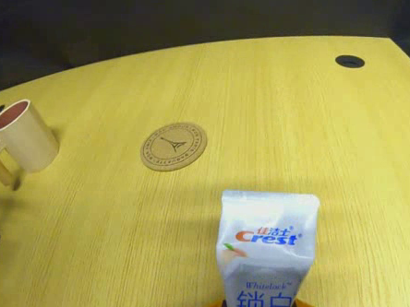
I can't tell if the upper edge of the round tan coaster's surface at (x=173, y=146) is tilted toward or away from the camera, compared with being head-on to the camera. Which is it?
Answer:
Away
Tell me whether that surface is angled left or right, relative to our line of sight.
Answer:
Left
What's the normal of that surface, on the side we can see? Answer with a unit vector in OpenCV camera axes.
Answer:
(-0.22, -0.69, -0.69)
